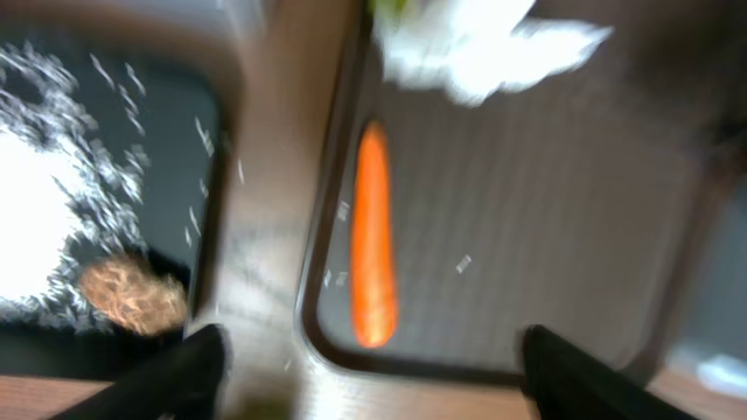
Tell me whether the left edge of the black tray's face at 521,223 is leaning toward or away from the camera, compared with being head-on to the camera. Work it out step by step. Normal (right, down, forward): [0.15, 0.13, -0.98]
Result: Toward.
